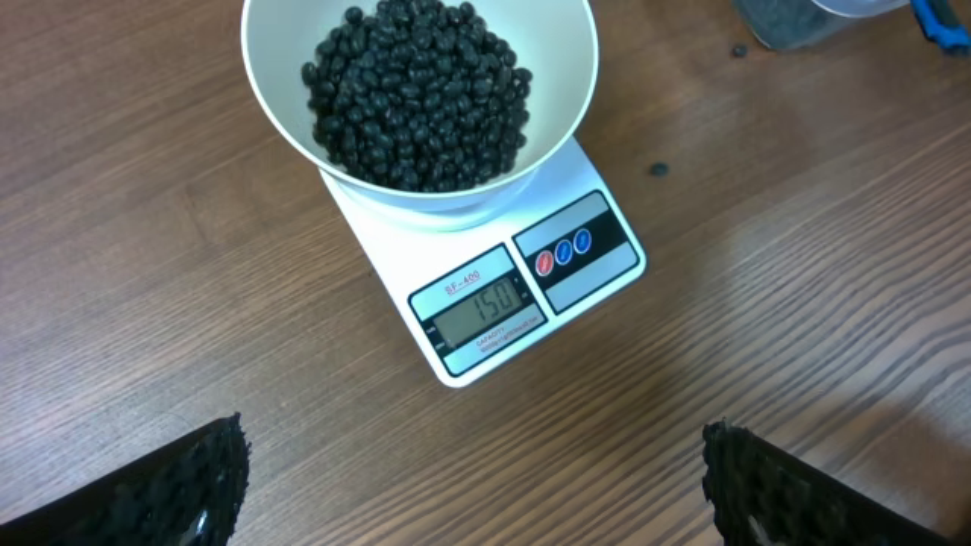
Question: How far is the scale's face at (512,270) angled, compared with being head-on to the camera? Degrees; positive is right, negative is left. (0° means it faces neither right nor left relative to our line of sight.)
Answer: 13

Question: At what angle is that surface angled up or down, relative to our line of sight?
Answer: 7° up

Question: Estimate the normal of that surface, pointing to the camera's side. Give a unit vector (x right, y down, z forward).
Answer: (0.18, -0.11, -0.98)

